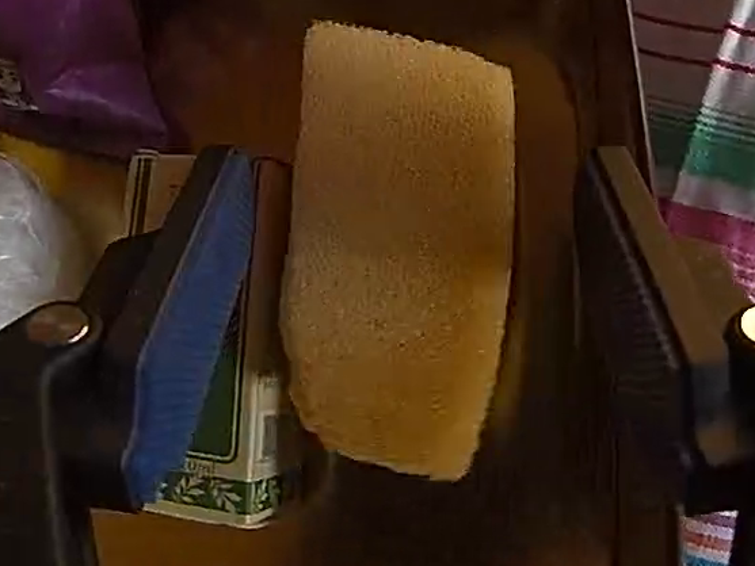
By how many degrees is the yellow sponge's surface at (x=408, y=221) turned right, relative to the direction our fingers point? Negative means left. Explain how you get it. Normal (right, down, forward): [-0.14, 0.00, -0.99]
Fingers: [0.03, -0.62, 0.79]
Result: -7
